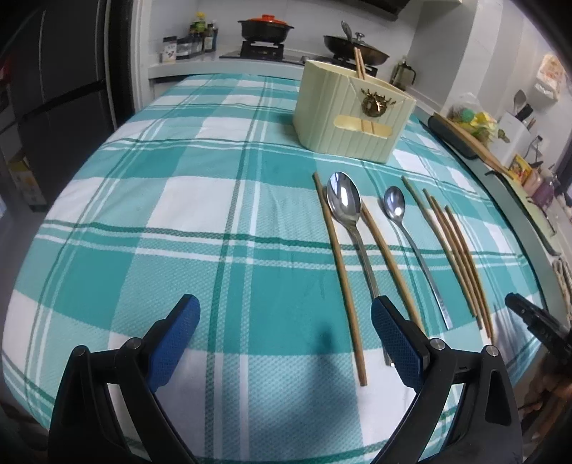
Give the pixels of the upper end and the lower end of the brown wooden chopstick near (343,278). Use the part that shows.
(314,172) and (364,386)
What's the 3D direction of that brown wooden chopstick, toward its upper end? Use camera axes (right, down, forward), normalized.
[-0.08, -0.77, 0.63]
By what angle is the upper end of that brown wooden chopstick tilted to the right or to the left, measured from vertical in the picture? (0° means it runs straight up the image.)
To the left by 13 deg
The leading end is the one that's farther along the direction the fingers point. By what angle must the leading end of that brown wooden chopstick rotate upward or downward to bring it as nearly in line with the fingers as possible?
Turn it downward by 37 deg
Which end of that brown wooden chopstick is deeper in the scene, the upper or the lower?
The upper end
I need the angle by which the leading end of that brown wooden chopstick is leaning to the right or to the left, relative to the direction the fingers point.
To the left by 5 deg
